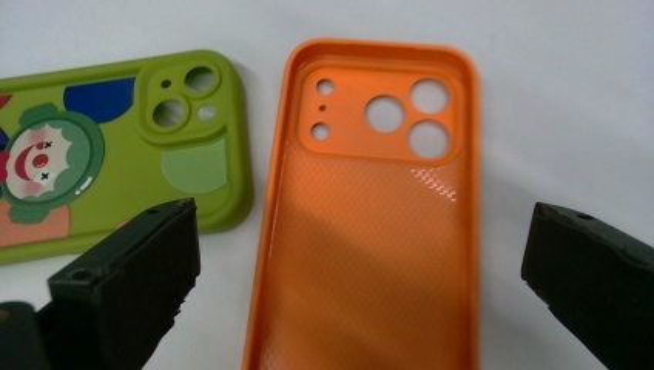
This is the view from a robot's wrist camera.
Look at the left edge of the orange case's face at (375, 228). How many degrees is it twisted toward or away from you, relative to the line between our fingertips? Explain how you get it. Normal (right, down, forward): [-0.06, -0.25, -0.97]
Line between the fingertips: [1.00, 0.01, 0.01]
Result: Away from me by 4°.
